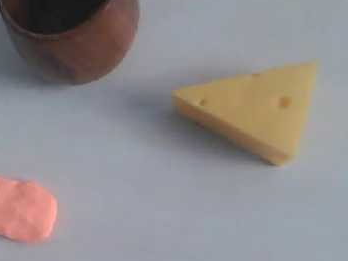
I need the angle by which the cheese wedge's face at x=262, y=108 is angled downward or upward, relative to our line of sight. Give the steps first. Normal (right, down, forward): [-0.01, -0.25, -0.97]
Result: 16° up
